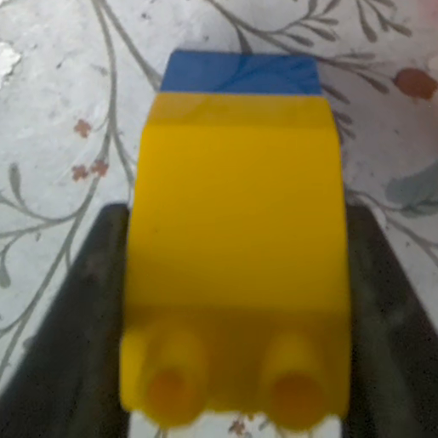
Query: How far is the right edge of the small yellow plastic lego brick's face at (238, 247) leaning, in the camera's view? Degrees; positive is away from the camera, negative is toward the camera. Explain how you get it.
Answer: Normal (right, down, forward): [-0.05, 0.00, -1.00]
Result: -1
